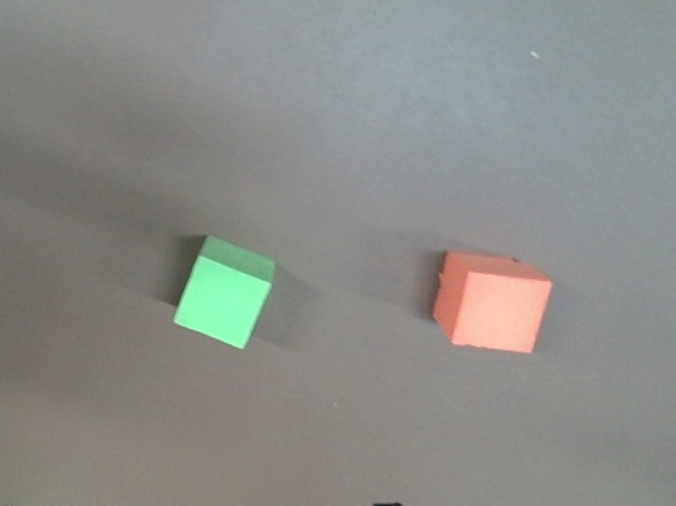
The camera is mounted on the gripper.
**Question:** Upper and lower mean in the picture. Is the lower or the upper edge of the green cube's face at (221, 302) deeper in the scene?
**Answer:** the lower edge

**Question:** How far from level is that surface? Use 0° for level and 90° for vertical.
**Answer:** 1°

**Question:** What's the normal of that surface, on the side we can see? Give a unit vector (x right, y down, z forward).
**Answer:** x=0.10, y=0.28, z=-0.95

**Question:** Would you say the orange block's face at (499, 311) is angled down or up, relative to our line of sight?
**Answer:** down

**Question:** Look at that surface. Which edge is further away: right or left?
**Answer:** the right edge

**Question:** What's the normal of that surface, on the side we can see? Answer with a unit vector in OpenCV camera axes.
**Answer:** x=0.09, y=0.26, z=-0.96

